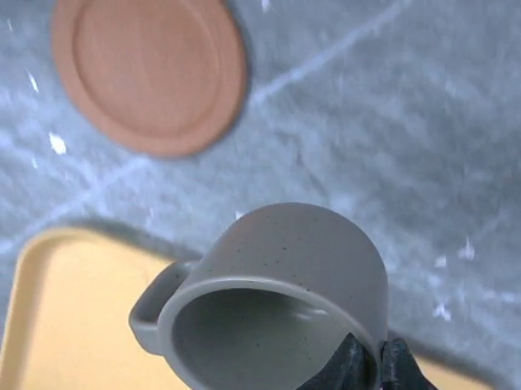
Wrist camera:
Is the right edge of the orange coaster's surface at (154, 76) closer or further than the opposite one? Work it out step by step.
Normal (right, down, forward): (-0.22, 0.22, -0.95)
Result: Closer.

